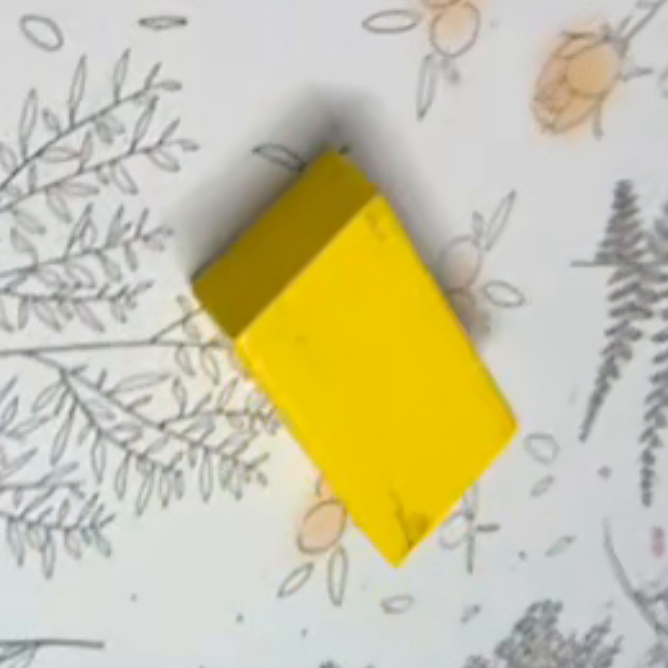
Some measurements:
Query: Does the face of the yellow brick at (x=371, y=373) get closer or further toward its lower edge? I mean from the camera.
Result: Further
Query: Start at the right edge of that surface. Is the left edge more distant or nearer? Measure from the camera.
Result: Nearer
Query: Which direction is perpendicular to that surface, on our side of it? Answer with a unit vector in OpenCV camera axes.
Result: [0.56, 0.46, -0.69]
